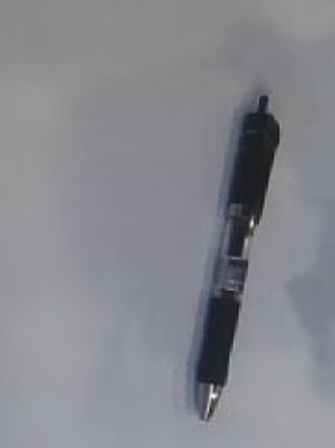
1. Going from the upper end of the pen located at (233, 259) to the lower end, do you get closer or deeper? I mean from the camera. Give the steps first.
Ends: lower (201, 419); upper (267, 95)
Axis, upper to lower (right, down, forward): [-0.17, 0.97, -0.17]
Result: Closer.
